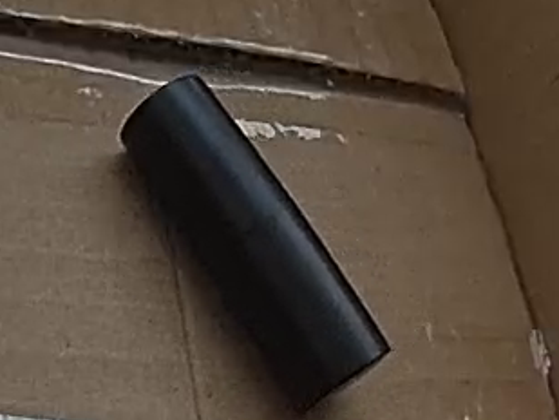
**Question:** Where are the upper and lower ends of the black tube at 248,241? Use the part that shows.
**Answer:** 144,96 and 345,389

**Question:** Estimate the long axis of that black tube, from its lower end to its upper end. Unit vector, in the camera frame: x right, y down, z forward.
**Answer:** (-0.59, -0.78, 0.19)

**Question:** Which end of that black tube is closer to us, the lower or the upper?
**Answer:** Lower

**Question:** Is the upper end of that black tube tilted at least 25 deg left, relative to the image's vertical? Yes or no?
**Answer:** Yes

